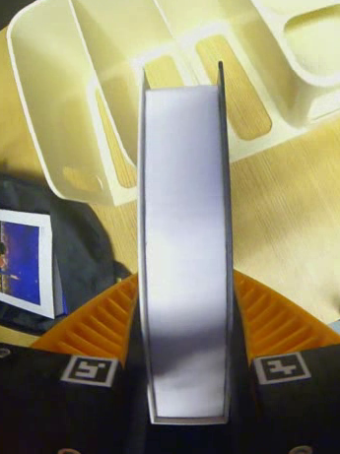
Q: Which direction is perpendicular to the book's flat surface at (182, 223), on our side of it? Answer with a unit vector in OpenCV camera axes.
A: x=-0.16, y=0.01, z=-0.99
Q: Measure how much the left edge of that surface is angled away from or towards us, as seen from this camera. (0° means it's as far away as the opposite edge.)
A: 7° away
